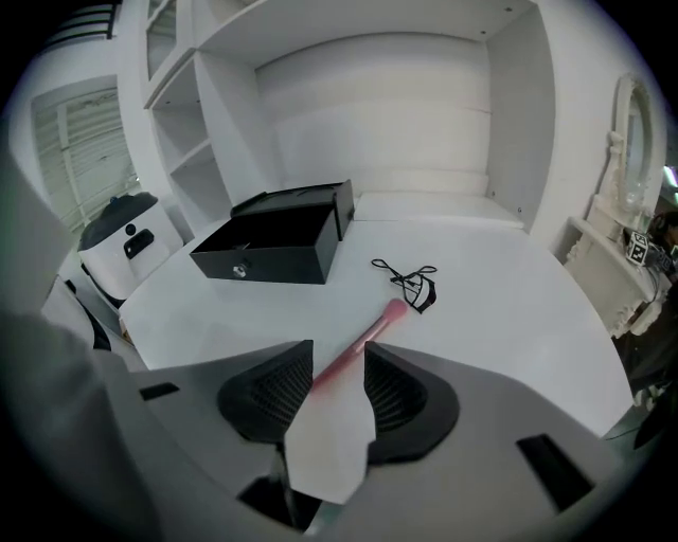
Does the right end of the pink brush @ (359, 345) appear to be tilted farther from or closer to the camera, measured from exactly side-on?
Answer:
farther
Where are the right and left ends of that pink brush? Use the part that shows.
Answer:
(403, 301) and (310, 387)
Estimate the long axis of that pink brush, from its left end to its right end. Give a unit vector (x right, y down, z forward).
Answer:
(0.75, -0.50, 0.43)
